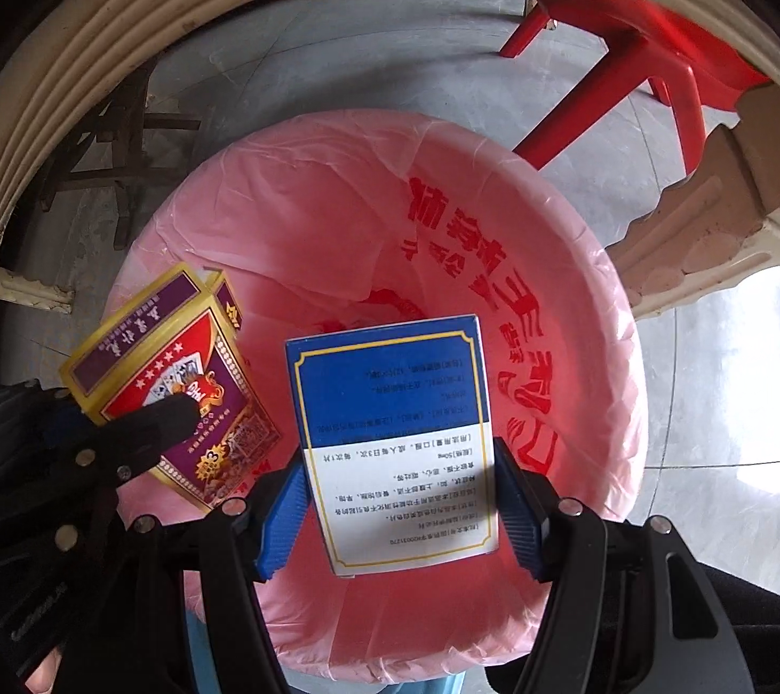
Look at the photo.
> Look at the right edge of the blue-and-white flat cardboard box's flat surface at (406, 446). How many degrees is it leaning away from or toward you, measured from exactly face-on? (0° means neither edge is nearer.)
5 degrees away.
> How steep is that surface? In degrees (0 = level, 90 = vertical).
13 degrees.
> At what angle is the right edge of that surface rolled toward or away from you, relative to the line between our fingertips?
4 degrees away.
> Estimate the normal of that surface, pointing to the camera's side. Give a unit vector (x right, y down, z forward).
(0.03, -0.05, -1.00)
